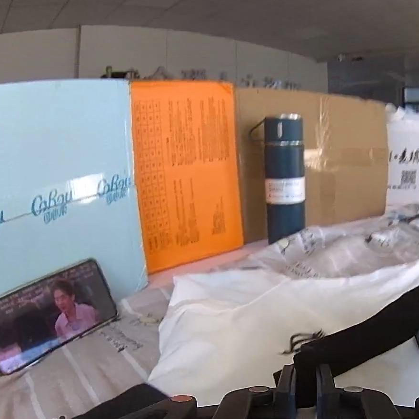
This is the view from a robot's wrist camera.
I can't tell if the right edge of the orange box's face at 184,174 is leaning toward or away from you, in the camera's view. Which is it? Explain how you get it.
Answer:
Normal (right, down, forward): (0.47, 0.06, -0.88)
Result: Away from me.
